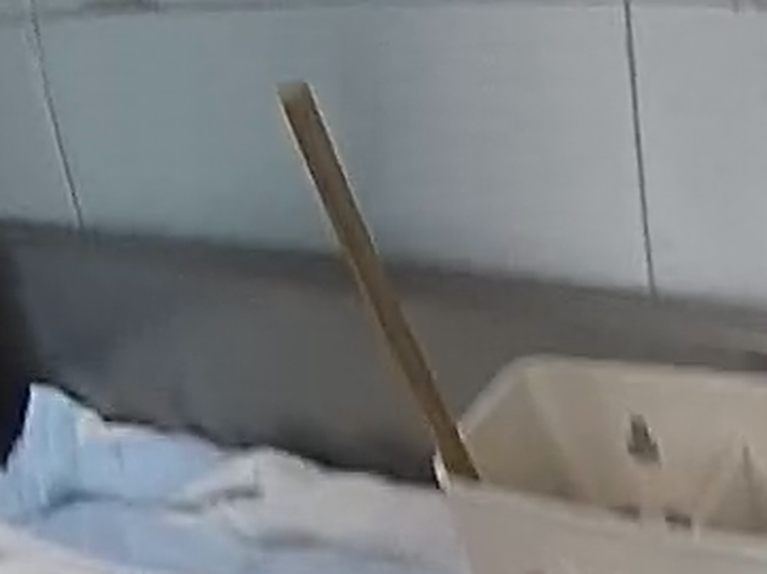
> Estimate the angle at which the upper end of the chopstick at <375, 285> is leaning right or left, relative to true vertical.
12 degrees left
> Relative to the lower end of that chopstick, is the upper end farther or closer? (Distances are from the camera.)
Closer
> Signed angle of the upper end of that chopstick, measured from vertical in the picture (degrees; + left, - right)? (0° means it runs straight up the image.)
24
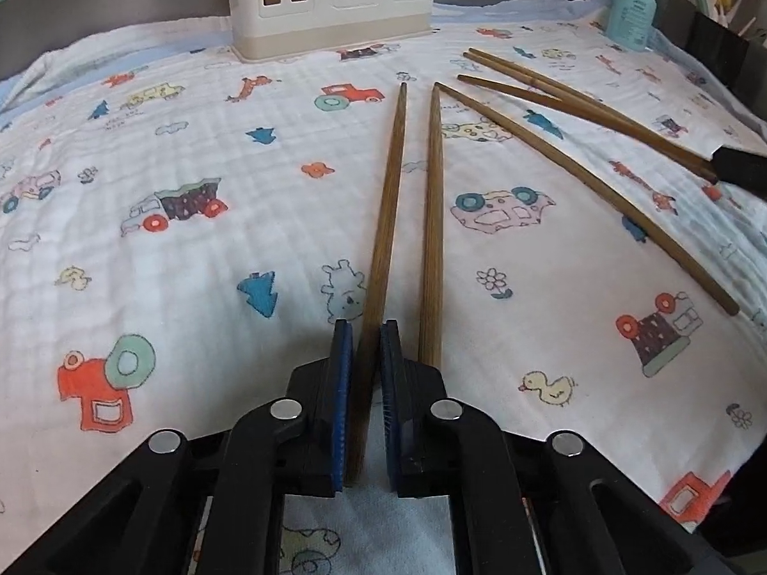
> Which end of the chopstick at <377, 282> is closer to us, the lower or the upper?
Lower
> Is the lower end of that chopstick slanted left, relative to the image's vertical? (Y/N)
Y
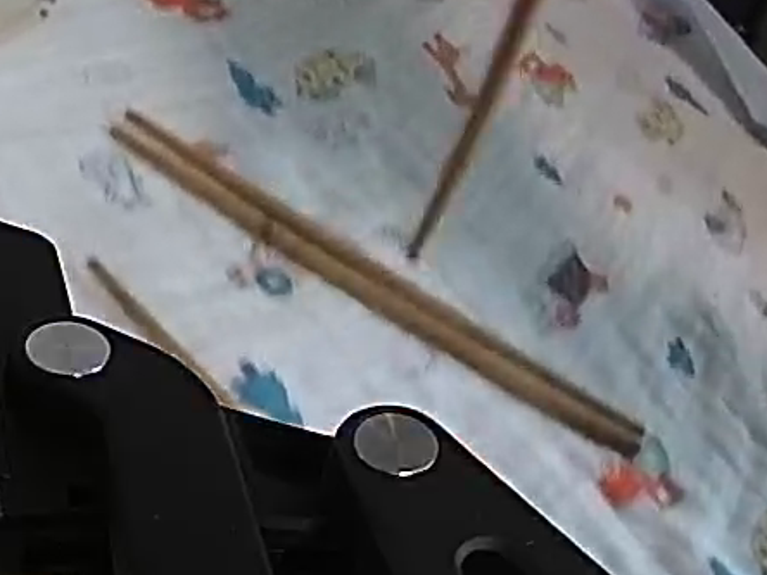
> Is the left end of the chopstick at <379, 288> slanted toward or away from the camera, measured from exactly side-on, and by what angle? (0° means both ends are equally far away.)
5 degrees toward
